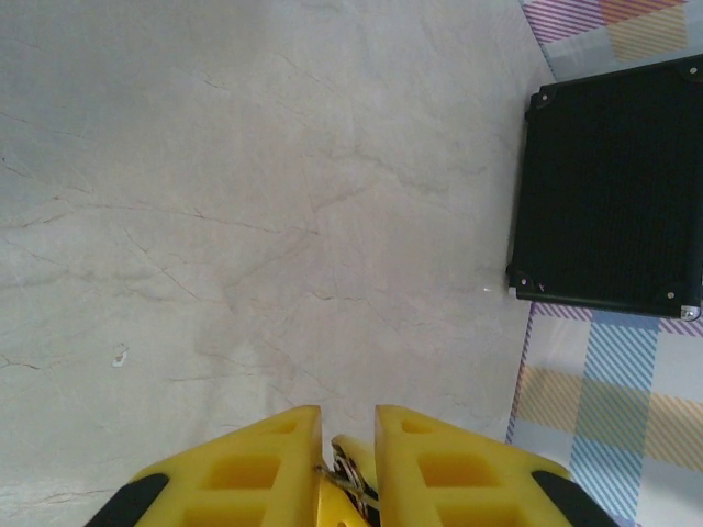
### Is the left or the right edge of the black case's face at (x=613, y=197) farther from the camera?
left

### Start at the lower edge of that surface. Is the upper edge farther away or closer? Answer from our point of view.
farther away

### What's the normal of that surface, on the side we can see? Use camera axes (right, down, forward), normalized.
[-0.68, -0.14, -0.72]

